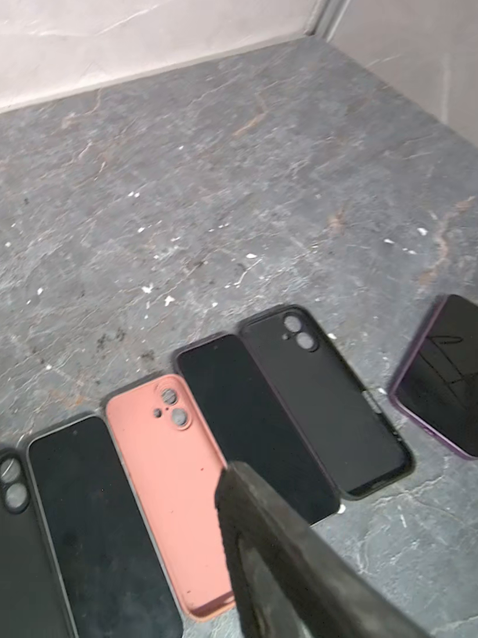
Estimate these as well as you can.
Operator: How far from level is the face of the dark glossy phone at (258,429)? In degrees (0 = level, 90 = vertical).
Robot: 2 degrees
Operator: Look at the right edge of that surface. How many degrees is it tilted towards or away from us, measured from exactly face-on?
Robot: away by 24 degrees
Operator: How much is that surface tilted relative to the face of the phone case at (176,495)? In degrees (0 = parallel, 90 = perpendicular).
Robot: 1 degree
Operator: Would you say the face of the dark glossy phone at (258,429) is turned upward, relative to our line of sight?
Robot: yes
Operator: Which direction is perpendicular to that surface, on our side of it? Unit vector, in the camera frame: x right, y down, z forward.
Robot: (0.35, -0.46, -0.82)
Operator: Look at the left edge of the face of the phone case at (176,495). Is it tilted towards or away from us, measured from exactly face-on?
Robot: towards
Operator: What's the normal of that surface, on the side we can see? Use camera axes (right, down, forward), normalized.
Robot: (0.33, -0.46, -0.83)
